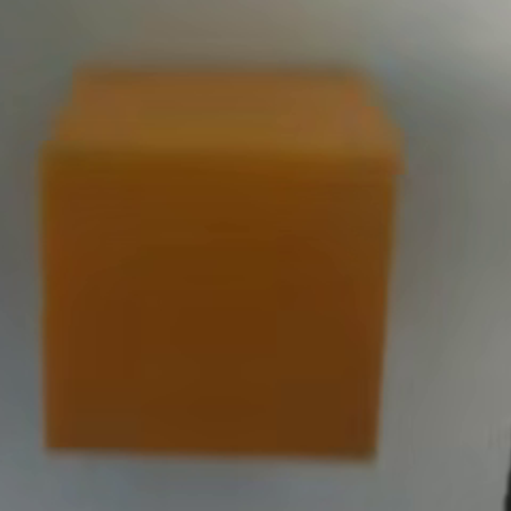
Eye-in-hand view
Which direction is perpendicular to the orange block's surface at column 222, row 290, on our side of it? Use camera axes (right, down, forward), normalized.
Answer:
[0.03, 0.39, -0.92]
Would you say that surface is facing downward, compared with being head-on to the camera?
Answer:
yes
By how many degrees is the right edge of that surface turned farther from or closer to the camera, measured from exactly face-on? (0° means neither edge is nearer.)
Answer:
0°
